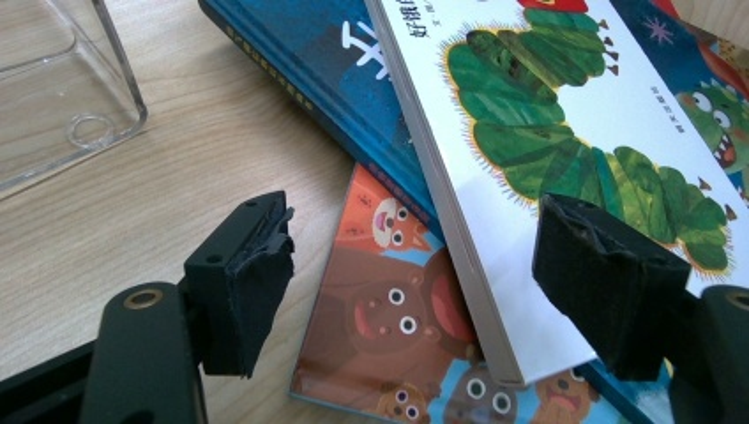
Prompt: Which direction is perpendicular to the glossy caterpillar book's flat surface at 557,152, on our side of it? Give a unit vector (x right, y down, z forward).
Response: [0.24, -0.40, -0.89]

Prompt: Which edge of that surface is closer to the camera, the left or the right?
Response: the left edge

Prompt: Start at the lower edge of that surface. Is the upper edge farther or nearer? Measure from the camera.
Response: farther

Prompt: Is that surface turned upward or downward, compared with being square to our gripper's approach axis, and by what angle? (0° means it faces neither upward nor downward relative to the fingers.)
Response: upward by 42°

